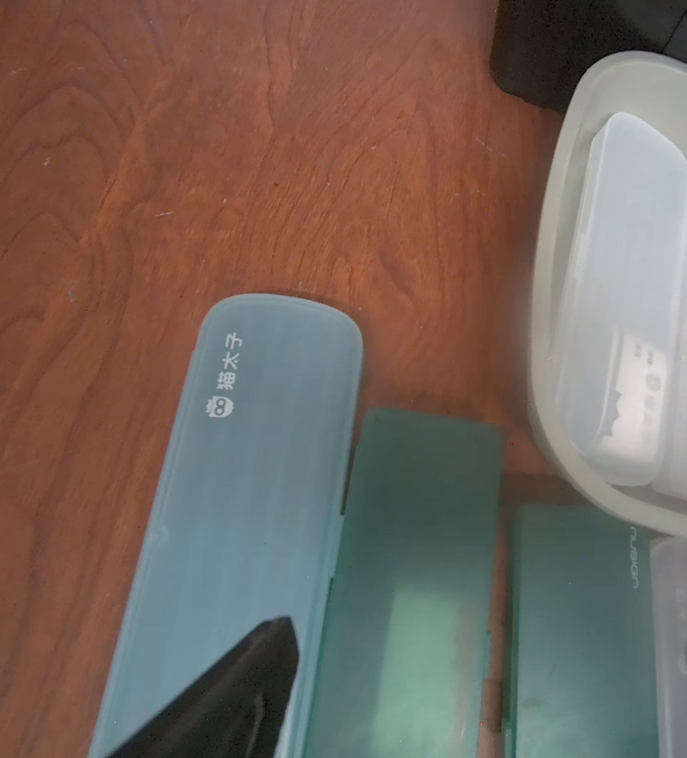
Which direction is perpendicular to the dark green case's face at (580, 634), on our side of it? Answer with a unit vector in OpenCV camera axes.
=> [-0.12, -0.29, -0.95]
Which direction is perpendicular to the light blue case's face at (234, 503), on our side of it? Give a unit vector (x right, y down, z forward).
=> [-0.07, -0.27, -0.96]
